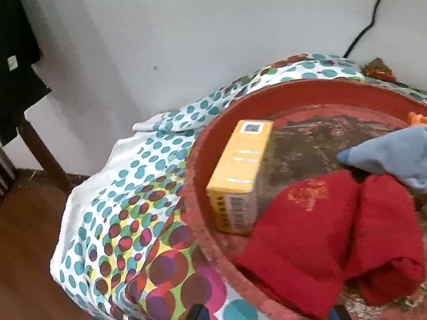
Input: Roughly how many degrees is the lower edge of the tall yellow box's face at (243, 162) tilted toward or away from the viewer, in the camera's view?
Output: 50° toward
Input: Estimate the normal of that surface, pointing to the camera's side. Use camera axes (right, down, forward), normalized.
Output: x=-0.18, y=-0.76, z=-0.62
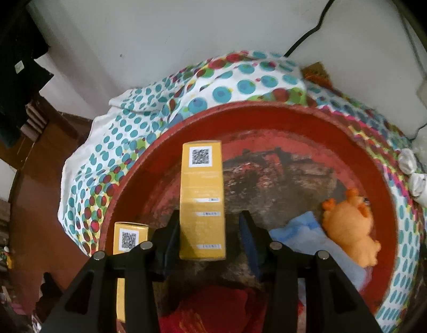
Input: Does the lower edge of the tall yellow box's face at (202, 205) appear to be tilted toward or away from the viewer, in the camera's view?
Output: Toward
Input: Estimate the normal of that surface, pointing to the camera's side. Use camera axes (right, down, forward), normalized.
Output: x=-0.03, y=-0.40, z=-0.92
